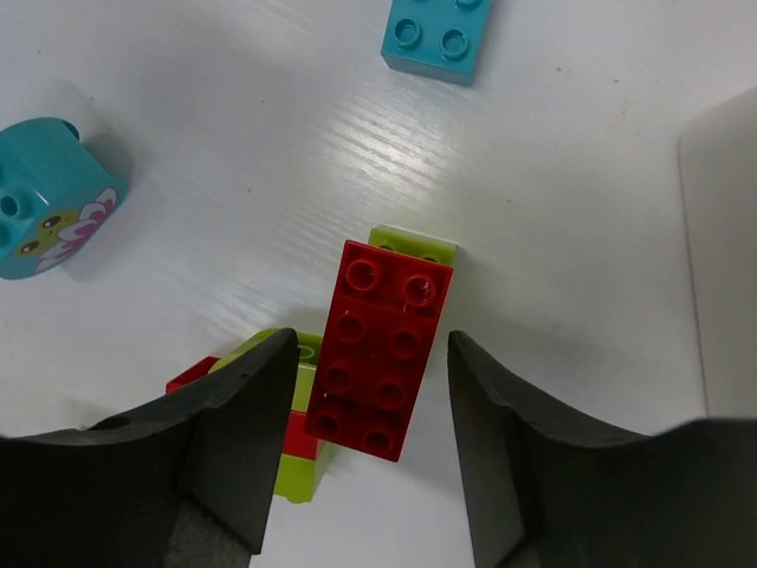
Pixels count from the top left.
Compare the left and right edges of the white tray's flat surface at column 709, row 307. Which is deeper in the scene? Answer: Left
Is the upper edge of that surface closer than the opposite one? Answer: Yes
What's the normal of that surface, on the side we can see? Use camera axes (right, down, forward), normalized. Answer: (-0.98, 0.21, 0.07)
